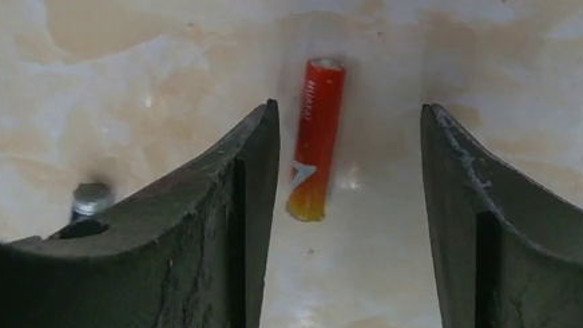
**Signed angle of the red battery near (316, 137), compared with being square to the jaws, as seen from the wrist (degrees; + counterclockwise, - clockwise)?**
-11

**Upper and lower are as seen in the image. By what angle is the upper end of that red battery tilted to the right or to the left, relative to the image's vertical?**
9 degrees to the right.

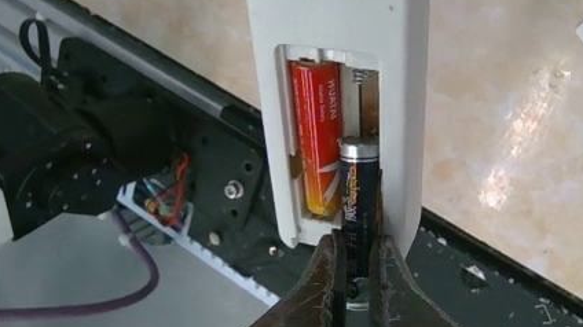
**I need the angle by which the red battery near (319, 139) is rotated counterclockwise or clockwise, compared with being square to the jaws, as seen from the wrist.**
0 degrees.

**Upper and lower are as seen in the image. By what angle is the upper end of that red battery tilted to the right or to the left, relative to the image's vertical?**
3 degrees to the left.

